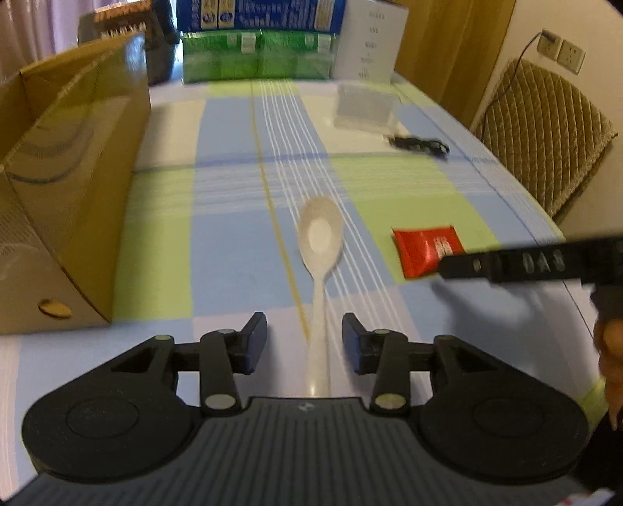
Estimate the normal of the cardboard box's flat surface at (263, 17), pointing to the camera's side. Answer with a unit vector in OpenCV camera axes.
[0.24, 0.78, -0.59]

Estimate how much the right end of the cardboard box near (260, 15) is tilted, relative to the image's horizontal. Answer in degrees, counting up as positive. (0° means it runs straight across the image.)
0

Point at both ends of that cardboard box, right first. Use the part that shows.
(343, 22) and (177, 21)

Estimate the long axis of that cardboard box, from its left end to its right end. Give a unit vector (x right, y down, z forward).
[0.96, -0.11, 0.25]

